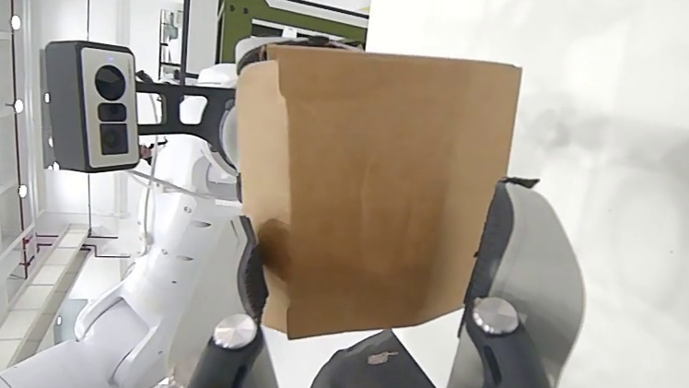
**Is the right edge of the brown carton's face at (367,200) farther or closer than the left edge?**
farther

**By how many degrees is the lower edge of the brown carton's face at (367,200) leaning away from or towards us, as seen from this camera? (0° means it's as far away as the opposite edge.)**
away from us by 12°

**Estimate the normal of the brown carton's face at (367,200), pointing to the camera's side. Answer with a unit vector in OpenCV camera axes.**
[0.17, 0.19, -0.97]

